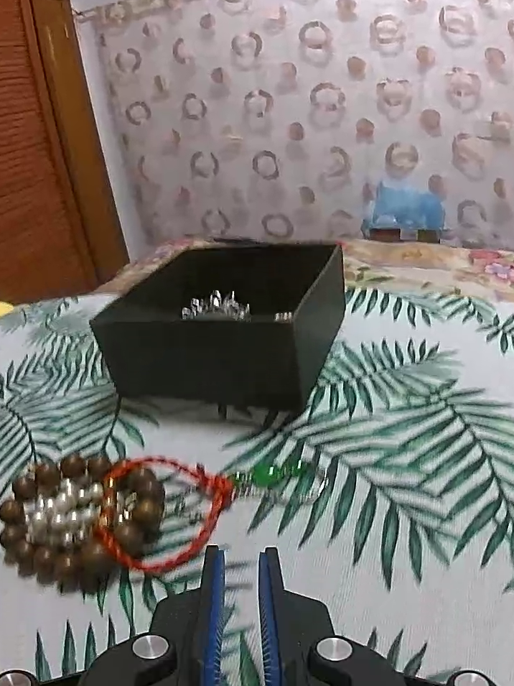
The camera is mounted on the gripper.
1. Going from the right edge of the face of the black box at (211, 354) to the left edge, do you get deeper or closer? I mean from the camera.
deeper
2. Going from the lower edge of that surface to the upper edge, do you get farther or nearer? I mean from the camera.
nearer
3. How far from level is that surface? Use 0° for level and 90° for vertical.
89°
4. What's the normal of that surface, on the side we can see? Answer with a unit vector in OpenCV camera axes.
x=-0.33, y=0.51, z=-0.79
